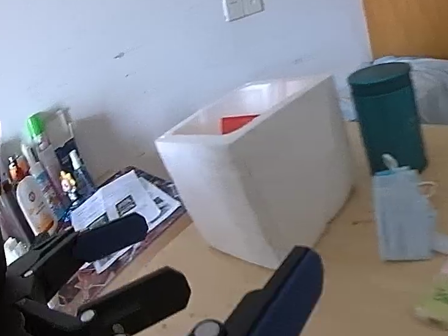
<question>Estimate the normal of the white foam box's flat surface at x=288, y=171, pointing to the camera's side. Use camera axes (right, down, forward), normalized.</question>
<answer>x=0.58, y=0.09, z=-0.81</answer>
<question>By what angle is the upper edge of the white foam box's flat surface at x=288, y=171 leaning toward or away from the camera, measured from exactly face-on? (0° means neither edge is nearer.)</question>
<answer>8° toward</answer>
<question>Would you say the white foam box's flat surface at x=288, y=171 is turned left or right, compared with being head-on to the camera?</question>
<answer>Right</answer>
